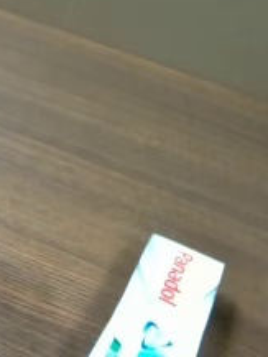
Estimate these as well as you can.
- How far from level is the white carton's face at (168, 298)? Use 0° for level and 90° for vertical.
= 3°.
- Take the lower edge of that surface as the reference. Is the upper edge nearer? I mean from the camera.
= Nope.
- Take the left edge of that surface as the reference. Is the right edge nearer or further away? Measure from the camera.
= Further away.
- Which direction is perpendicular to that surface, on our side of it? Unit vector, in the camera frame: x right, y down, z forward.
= [0.23, -0.80, -0.56]
